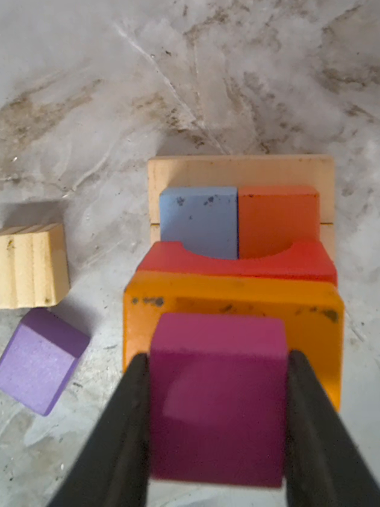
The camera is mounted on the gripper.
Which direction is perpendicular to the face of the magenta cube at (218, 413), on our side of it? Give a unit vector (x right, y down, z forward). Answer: x=-0.09, y=0.22, z=-0.97
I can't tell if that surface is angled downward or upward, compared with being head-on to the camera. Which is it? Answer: Downward
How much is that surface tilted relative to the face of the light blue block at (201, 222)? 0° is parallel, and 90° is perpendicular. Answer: 5 deg
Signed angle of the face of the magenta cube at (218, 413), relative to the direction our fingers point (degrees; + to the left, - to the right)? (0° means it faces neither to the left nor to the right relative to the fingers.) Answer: 2
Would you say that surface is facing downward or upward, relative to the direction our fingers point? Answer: Upward
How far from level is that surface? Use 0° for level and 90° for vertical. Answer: 6 deg
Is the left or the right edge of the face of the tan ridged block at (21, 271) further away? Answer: The left edge
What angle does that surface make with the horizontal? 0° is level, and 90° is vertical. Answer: 1 deg
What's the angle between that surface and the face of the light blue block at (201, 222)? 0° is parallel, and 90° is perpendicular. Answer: 3 deg
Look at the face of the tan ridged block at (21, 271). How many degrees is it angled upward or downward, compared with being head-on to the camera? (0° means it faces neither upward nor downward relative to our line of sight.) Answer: 22 deg downward
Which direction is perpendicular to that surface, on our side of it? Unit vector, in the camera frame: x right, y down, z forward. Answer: x=-0.12, y=0.32, z=-0.94
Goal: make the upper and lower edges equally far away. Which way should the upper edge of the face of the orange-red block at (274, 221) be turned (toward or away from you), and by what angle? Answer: Turn it 12 deg away from me
